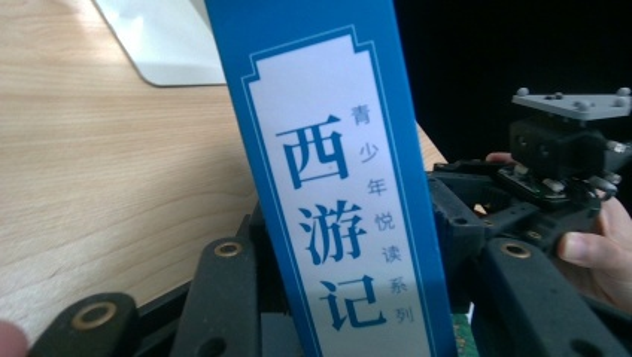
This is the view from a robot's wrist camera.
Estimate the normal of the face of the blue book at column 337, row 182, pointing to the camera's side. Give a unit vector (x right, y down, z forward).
x=-0.07, y=0.23, z=-0.97

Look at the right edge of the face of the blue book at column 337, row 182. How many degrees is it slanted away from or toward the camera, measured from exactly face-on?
0°

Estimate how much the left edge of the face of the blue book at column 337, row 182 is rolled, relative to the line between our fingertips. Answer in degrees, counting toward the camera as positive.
-4

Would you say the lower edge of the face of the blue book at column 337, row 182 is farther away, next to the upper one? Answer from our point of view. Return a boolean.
true

